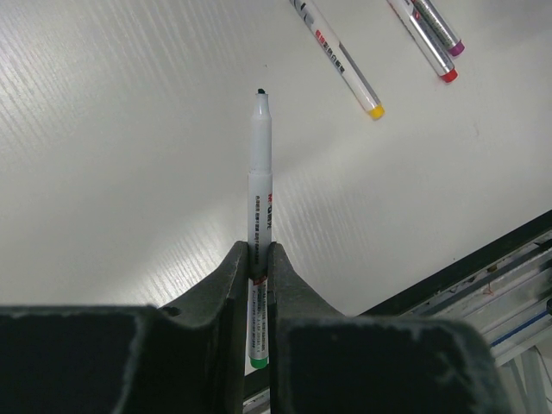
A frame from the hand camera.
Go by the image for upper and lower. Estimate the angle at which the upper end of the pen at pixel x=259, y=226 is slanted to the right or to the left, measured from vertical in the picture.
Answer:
2° to the right.
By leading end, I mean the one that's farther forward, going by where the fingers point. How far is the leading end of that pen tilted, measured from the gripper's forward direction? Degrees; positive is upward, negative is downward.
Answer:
53
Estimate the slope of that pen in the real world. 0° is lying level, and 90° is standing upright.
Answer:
0°.
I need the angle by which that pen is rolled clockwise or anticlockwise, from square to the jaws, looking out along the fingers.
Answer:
4° clockwise.
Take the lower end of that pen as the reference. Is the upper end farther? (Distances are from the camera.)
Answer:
No.
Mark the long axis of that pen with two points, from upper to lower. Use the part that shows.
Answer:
x=264, y=89 and x=254, y=368
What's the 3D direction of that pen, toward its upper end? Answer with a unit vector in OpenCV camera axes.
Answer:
(0.04, -0.98, -0.21)
